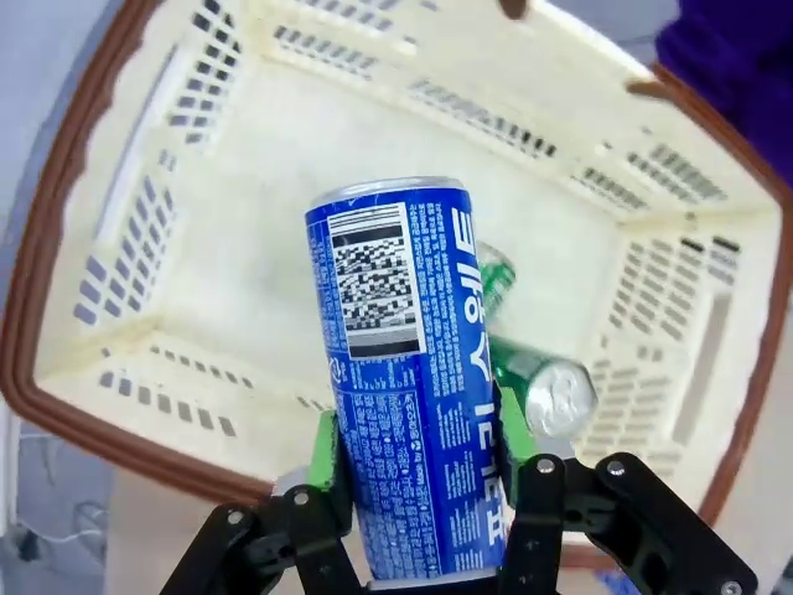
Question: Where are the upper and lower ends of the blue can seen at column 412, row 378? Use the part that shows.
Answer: column 386, row 180 and column 437, row 577

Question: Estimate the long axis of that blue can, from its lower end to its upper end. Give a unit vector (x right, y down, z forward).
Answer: [-0.13, -0.99, -0.01]

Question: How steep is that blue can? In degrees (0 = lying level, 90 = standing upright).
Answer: 4°

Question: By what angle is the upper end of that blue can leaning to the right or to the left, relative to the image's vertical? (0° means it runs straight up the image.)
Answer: Left by 7°

